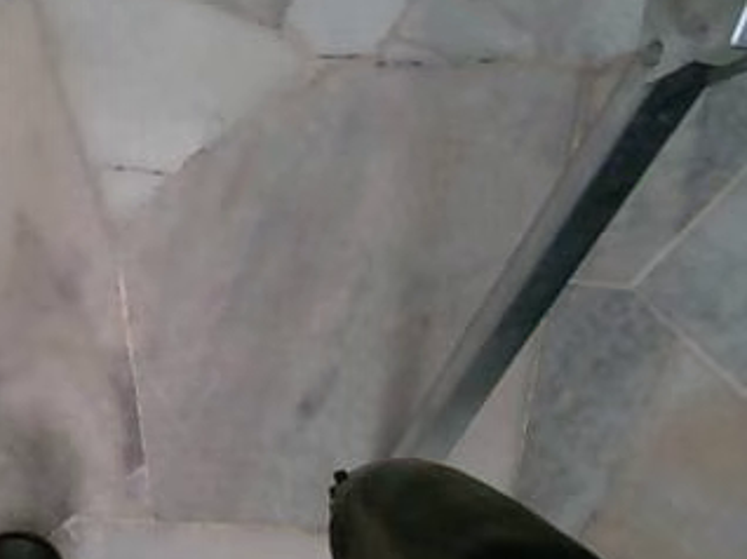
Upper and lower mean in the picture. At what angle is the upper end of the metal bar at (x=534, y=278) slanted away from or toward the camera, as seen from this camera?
Toward by 39 deg
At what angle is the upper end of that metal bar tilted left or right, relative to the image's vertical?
Right by 33 deg
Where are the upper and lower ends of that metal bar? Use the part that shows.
(x=678, y=58) and (x=412, y=464)
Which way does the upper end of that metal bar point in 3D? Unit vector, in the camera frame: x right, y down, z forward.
(0.29, -0.70, -0.65)
